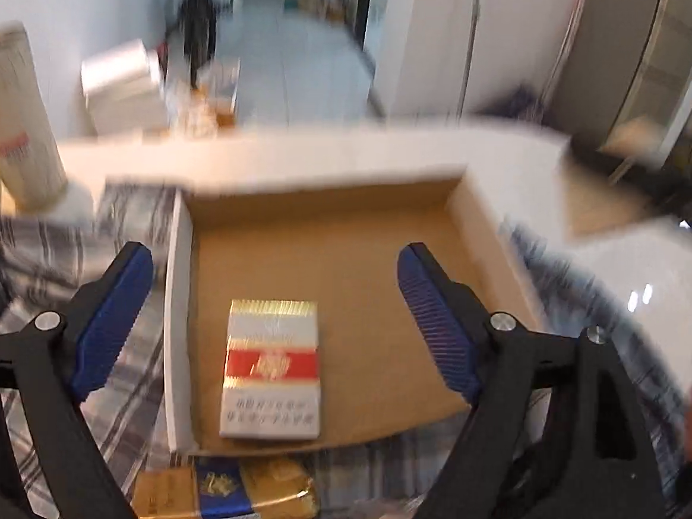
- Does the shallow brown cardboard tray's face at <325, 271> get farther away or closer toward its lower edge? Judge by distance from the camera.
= closer
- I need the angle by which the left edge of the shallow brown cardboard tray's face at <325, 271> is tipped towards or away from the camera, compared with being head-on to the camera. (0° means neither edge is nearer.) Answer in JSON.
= {"direction": "towards", "degrees": 8}
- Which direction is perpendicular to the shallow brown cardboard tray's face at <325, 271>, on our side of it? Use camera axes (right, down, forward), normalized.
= (0.17, -0.50, -0.85)
